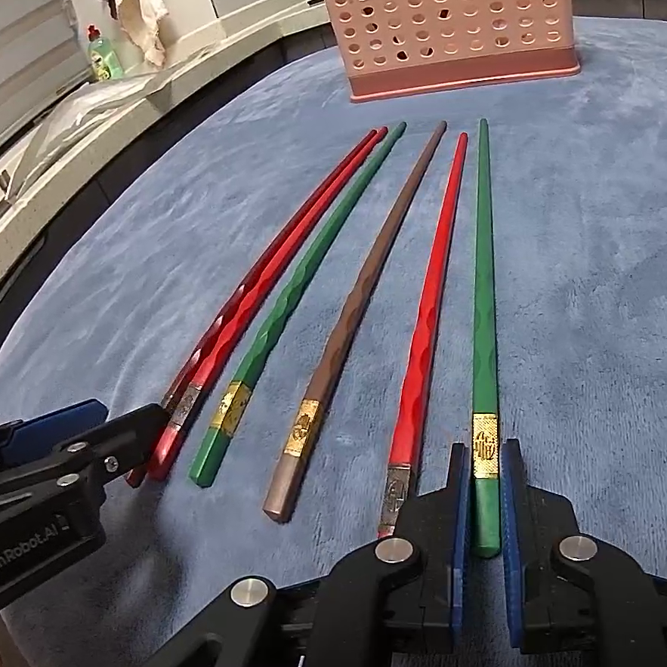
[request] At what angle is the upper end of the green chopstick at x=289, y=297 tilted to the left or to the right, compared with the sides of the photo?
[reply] 30° right.
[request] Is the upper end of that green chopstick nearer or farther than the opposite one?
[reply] Farther.
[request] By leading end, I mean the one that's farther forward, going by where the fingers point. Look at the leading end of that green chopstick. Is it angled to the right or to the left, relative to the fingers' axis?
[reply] Right.
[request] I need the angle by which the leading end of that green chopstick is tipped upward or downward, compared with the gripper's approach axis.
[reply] 37° up.
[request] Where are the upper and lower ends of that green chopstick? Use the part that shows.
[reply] x=404, y=122 and x=197, y=485
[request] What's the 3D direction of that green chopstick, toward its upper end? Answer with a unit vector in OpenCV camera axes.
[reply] [0.36, -0.76, 0.54]
